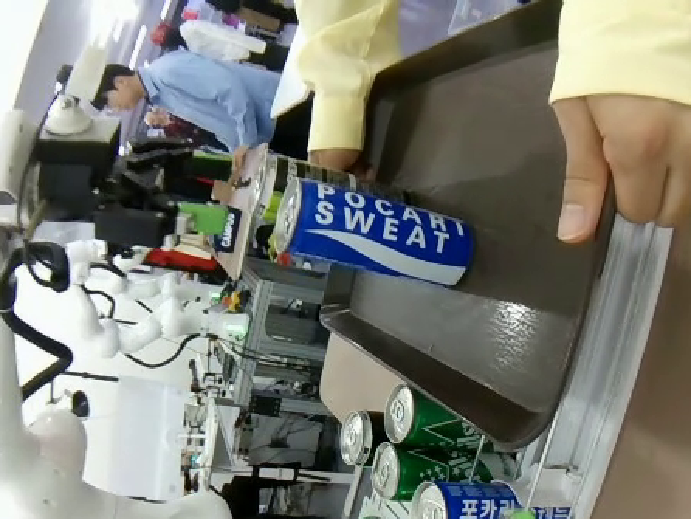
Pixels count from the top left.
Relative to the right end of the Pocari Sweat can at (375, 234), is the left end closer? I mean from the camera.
Yes.
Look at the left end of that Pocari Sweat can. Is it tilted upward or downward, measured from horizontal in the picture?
Upward.
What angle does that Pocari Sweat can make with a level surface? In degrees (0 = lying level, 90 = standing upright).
83°.
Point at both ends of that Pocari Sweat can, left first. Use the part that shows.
(279, 211) and (471, 259)
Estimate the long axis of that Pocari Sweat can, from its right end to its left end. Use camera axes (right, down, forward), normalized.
(-0.94, -0.22, -0.25)
